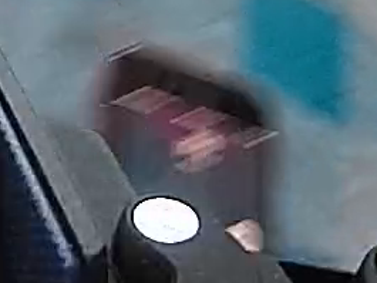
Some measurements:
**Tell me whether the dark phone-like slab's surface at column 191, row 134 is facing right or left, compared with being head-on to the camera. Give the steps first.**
Normal (right, down, forward): [0.60, -0.39, -0.70]
Result: right

